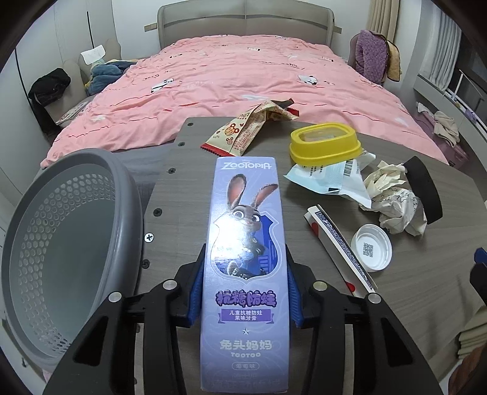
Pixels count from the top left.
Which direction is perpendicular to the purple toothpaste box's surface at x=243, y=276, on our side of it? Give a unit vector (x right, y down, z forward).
[0.01, -0.58, -0.82]
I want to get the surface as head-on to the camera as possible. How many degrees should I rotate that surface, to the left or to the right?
0 deg
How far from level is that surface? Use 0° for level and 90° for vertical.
1 deg
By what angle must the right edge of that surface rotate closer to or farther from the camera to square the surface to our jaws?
0 deg
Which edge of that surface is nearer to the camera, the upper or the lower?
lower
